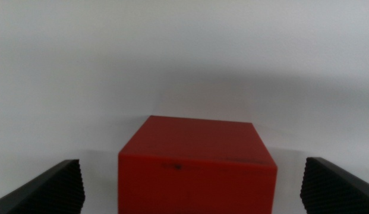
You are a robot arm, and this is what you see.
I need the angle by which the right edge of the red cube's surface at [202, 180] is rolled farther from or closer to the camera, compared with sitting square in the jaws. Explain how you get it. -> Normal (right, down, forward): [-0.05, 0.20, -0.98]
Line between the fingertips: [1.00, 0.01, 0.00]
Result: 3° closer
